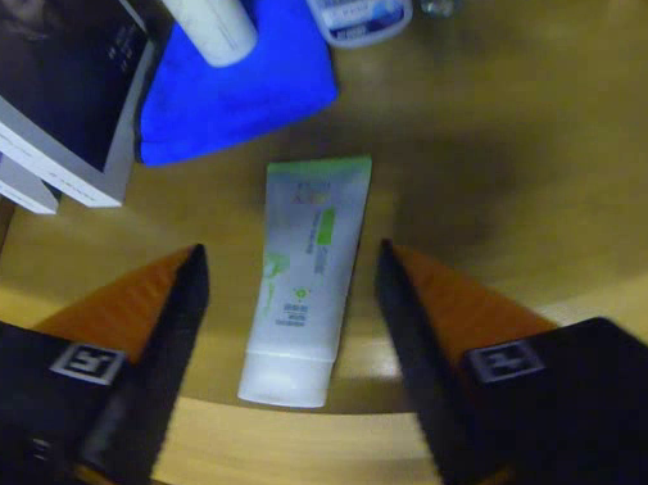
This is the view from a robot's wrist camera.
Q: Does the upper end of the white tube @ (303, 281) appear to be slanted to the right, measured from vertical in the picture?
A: Yes.
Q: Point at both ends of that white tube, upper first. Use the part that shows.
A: (322, 152) and (282, 406)
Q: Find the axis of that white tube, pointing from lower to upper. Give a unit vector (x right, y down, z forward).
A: (0.11, -0.97, 0.22)
